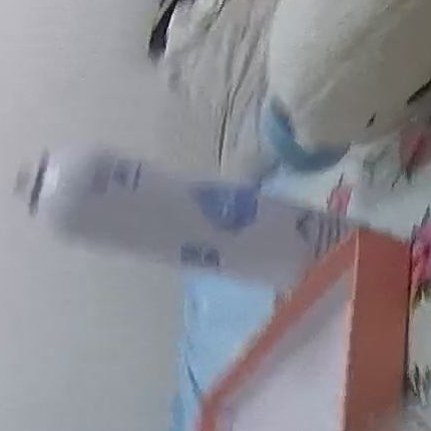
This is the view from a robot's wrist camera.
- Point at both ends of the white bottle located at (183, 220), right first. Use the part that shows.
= (353, 259) and (15, 186)
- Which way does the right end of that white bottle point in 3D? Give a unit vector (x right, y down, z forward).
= x=0.97, y=0.23, z=0.12
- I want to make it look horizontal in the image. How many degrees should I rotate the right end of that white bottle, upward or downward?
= turn it 12 degrees upward
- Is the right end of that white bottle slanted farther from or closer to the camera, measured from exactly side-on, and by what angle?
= 5 degrees farther from the camera
